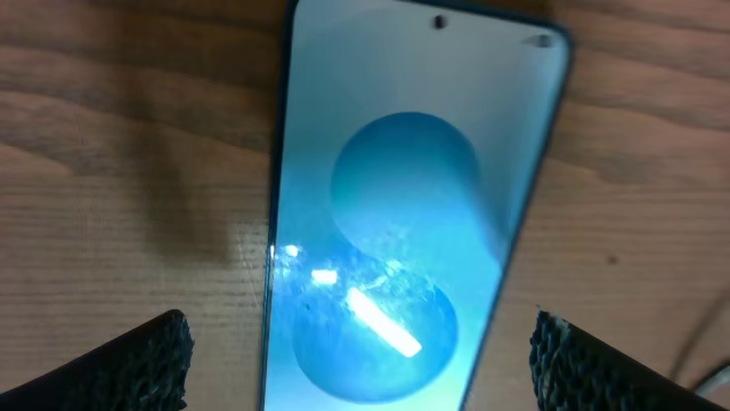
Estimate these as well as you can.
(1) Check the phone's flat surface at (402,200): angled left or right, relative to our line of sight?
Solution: right
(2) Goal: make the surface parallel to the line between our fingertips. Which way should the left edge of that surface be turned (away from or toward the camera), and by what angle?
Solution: turn it 6 degrees away from the camera
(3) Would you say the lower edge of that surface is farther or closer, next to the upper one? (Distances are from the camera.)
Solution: farther
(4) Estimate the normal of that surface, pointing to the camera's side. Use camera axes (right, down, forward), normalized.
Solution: (0.09, 0.33, -0.94)
